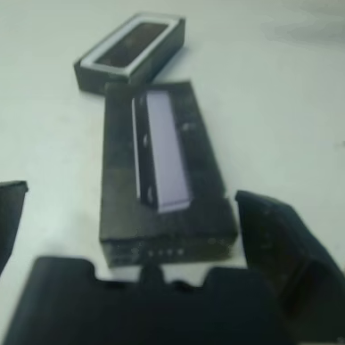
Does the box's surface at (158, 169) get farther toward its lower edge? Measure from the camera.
no
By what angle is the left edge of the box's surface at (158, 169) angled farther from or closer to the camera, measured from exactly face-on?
closer by 3°
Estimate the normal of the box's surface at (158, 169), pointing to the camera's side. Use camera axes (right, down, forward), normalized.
(0.07, -0.70, -0.71)
